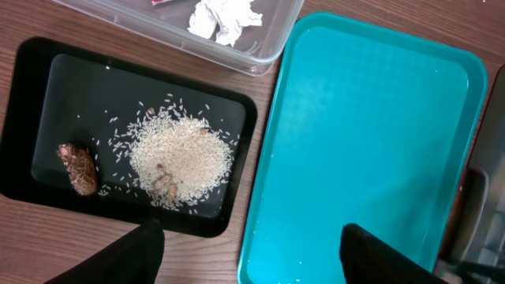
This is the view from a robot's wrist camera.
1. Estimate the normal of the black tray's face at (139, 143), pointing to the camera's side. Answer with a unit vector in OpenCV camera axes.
[0.11, 0.12, -0.99]
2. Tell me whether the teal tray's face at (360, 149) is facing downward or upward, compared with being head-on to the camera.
down
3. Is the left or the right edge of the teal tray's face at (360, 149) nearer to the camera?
left
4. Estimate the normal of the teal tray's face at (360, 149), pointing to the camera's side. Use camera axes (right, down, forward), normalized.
[0.11, 0.12, -0.99]
